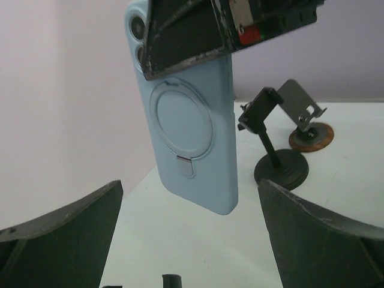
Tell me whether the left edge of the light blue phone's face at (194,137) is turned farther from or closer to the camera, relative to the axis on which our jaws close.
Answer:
farther
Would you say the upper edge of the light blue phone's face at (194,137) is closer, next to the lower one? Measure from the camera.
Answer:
yep
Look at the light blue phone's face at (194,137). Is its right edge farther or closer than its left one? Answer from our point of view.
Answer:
closer
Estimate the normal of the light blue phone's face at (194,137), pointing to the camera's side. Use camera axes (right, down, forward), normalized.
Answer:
[-0.63, 0.43, -0.65]
